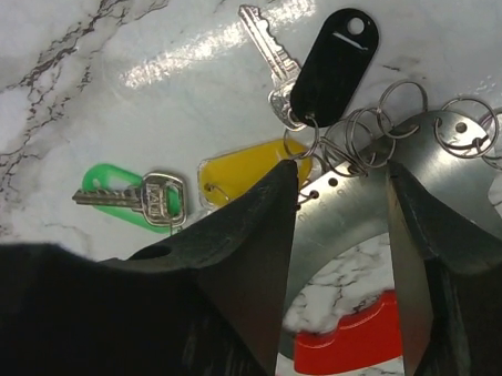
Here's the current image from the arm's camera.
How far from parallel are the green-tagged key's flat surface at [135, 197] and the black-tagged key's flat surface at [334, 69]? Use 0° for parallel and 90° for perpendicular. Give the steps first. Normal (right, down, forward): [-0.36, 0.39, -0.84]
Other normal: [-0.35, 0.39, -0.85]
Result: 1 degree
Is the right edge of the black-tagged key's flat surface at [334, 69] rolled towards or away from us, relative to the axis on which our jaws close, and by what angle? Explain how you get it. Normal (right, down, forward): [-0.35, 0.39, -0.85]
Line between the fingertips: [0.97, 0.01, -0.24]
Result: Towards us by 8 degrees
